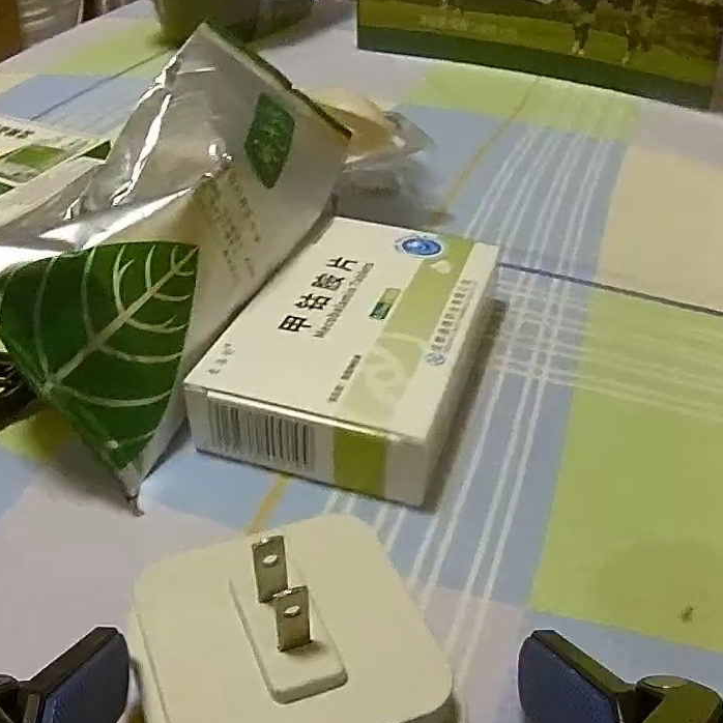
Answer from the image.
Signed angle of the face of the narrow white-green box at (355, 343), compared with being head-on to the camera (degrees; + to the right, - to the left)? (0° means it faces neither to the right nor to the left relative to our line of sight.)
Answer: 3
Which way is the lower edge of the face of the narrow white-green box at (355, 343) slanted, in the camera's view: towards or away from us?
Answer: Towards
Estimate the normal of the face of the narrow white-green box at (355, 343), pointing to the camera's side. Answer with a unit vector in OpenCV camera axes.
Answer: [0.04, -0.81, -0.58]
